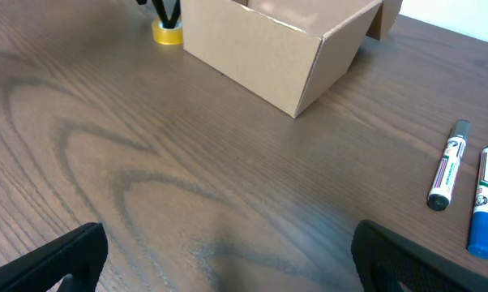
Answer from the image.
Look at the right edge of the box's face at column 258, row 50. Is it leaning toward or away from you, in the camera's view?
toward me
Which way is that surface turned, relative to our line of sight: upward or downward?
downward
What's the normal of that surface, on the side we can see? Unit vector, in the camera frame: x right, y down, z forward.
[-0.64, 0.56, -0.52]
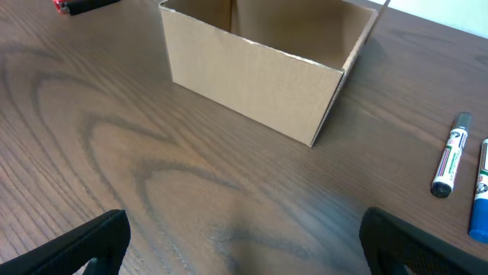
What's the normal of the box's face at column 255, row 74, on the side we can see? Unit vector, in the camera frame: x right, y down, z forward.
[-0.51, 0.67, -0.54]
